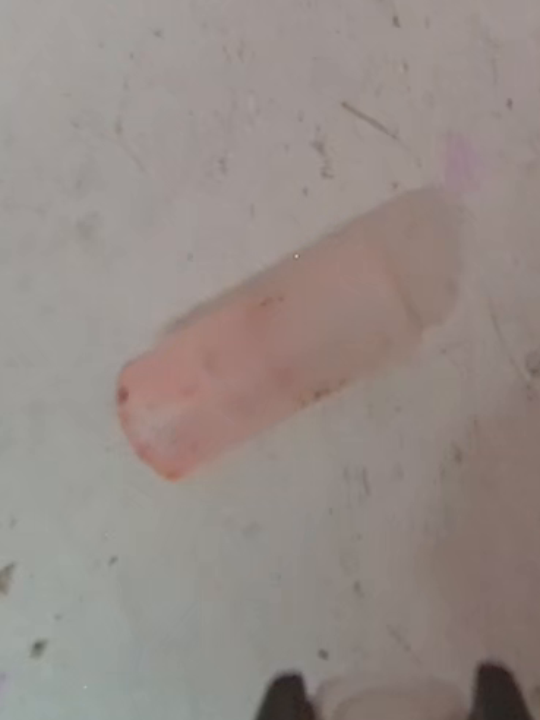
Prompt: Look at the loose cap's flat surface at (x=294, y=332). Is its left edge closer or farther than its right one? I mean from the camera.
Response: Farther.

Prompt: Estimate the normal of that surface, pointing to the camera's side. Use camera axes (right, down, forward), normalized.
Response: (-0.28, 0.00, -0.96)

